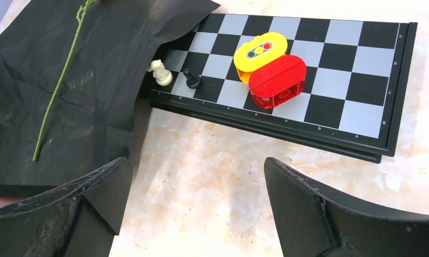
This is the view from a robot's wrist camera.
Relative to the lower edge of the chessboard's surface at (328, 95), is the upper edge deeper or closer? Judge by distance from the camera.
deeper
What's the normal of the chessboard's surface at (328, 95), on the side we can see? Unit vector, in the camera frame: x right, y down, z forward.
[-0.26, -0.31, -0.91]
